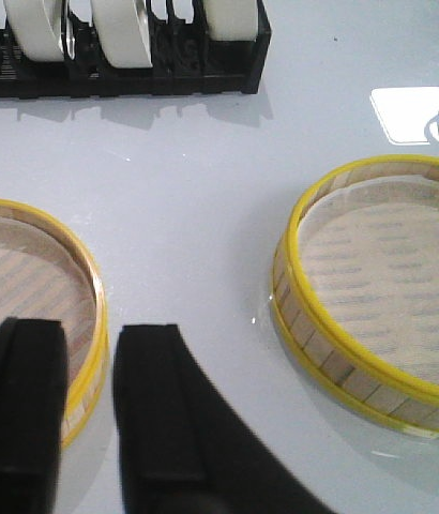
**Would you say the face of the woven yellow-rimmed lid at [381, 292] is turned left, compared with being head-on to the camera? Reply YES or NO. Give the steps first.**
Normal (right, down, forward): [0.13, -0.56, -0.82]
Result: NO

